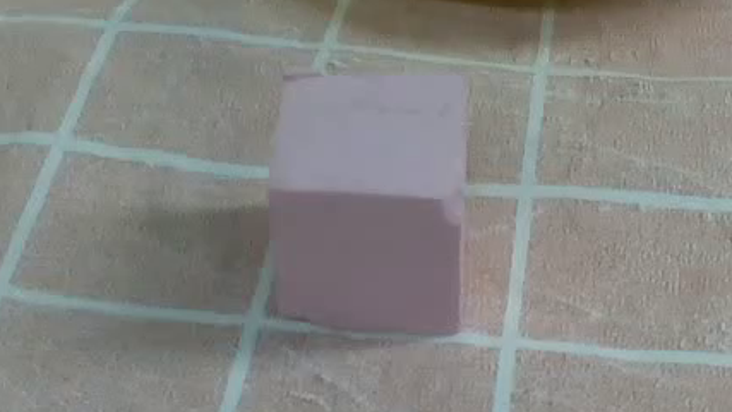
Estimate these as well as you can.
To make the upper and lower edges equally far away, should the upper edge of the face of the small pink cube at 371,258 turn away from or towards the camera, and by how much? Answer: Turn it 45 degrees away from the camera
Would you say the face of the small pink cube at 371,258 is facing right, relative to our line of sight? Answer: No
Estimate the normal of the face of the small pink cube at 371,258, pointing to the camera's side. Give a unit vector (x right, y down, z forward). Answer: (-0.12, 0.68, -0.72)
